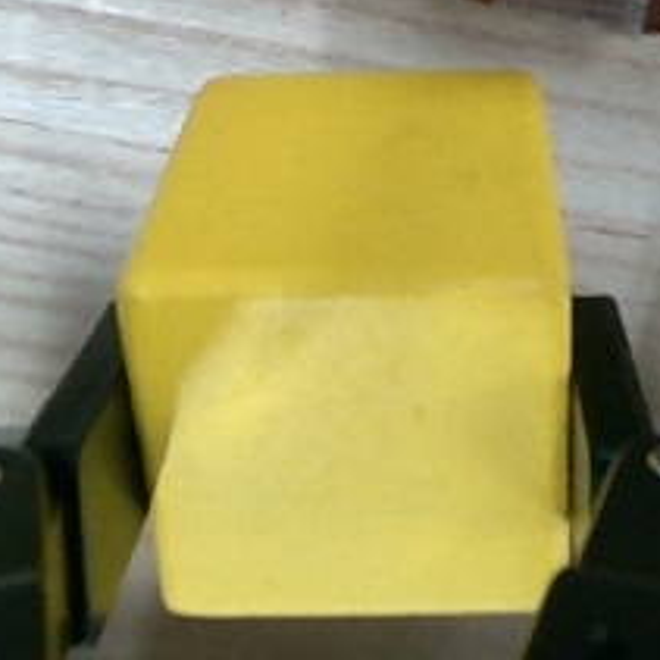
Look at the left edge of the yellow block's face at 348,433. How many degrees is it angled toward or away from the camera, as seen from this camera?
6 degrees away from the camera
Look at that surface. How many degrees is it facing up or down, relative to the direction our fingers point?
8 degrees down
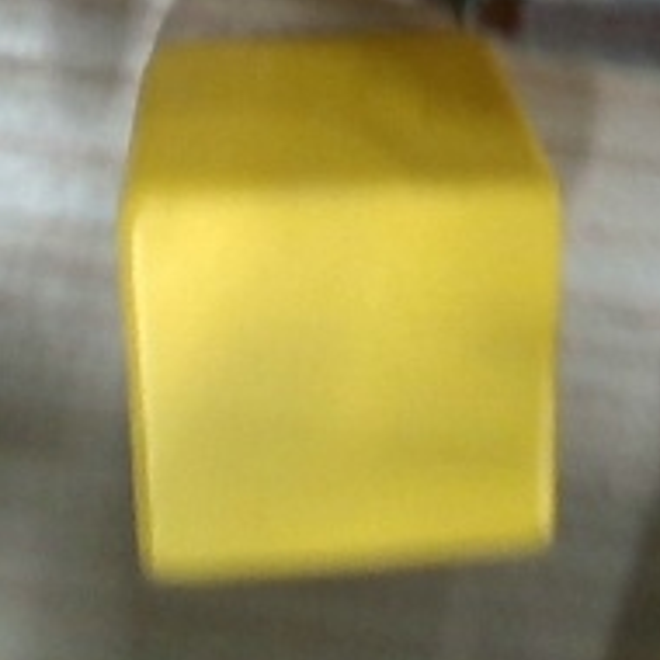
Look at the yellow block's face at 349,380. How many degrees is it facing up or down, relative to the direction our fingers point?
6 degrees down
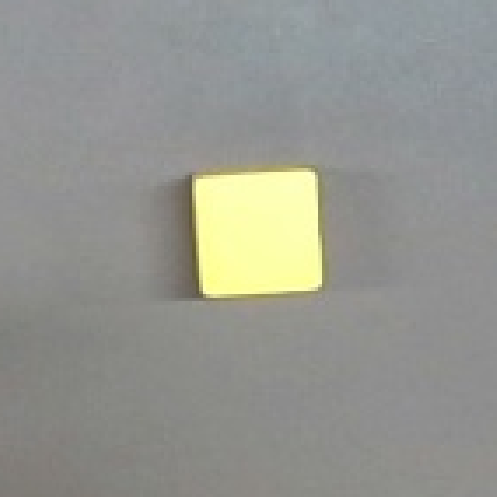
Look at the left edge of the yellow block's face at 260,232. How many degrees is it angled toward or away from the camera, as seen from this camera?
0 degrees
